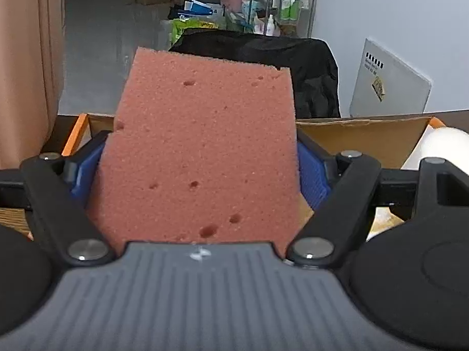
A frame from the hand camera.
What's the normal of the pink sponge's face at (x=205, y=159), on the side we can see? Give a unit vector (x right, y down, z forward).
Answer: [0.16, -0.48, -0.86]
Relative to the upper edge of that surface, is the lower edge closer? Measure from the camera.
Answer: Yes
